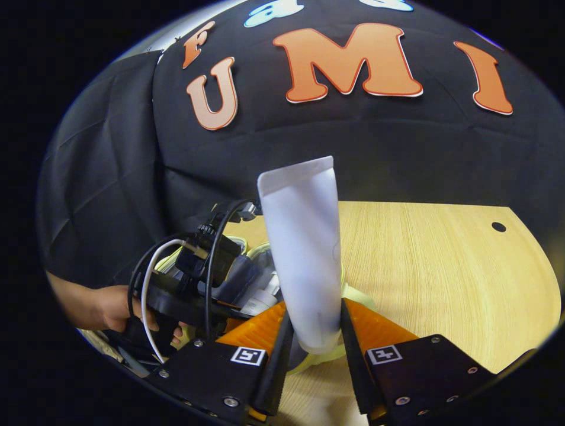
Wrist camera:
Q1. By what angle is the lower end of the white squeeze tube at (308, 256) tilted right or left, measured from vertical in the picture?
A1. 8° right.

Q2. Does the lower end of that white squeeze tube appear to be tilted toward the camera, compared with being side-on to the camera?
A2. No.

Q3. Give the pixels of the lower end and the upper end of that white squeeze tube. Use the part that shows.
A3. (323, 353) and (296, 158)

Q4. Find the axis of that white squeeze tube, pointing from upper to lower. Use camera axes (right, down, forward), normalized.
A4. x=0.13, y=0.97, z=0.22

